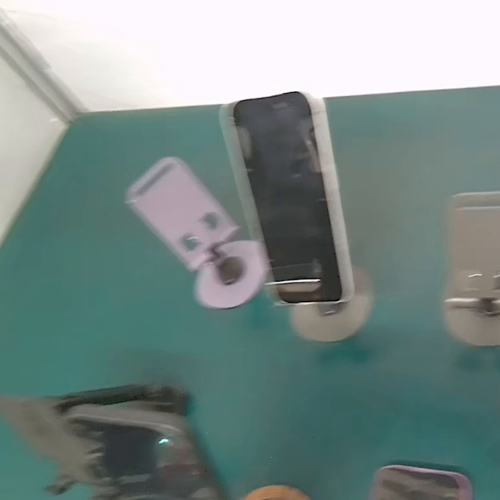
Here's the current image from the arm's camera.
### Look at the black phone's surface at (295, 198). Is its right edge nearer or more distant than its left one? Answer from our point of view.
nearer

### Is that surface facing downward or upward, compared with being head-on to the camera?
down

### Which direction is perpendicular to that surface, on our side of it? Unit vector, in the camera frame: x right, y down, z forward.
(-0.42, 0.33, -0.84)

